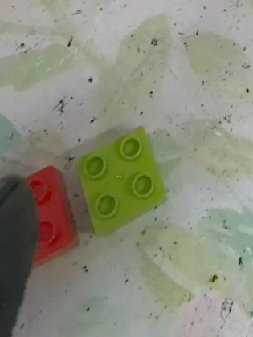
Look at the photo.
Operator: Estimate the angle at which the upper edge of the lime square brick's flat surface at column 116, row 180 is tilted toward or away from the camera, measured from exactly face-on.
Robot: 6 deg away.
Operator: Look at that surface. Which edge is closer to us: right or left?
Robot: Right.
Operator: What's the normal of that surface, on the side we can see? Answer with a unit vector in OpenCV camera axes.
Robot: x=-0.14, y=-0.11, z=-0.98
